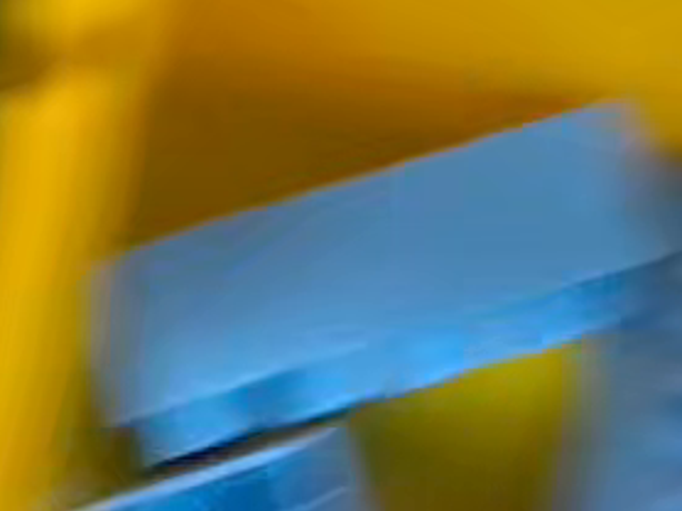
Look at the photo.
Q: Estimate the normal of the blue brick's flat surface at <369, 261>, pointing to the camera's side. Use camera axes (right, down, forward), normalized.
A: x=0.17, y=-0.23, z=-0.96
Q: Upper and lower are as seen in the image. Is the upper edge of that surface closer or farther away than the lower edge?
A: Farther away.
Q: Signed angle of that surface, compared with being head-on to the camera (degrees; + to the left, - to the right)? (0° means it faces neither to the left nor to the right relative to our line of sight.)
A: -11
